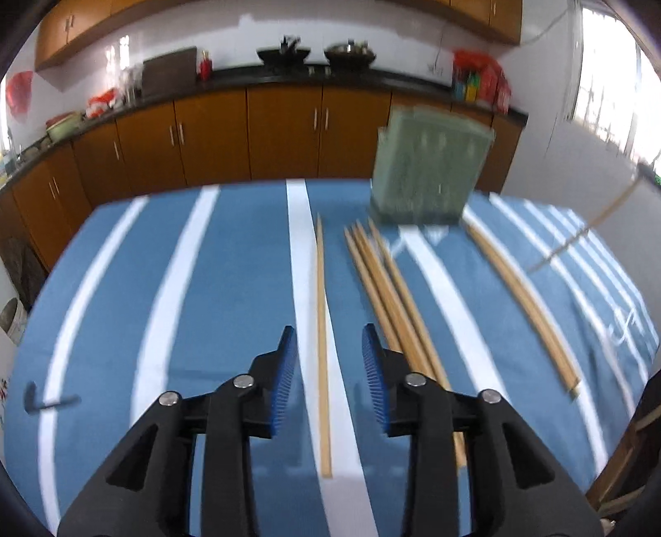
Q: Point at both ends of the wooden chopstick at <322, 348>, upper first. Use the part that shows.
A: <319, 215> and <326, 478>
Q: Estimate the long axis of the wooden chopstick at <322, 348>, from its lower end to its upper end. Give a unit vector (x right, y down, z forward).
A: x=-0.04, y=-0.71, z=0.70
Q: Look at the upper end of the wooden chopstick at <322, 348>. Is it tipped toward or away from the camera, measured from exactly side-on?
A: Away
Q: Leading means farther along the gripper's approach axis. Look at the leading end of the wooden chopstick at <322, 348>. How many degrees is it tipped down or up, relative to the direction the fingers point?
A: 30 deg up
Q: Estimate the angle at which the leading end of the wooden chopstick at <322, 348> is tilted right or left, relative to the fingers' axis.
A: 2 deg left
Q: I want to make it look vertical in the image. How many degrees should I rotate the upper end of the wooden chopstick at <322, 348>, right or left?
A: Turn it 2 deg right
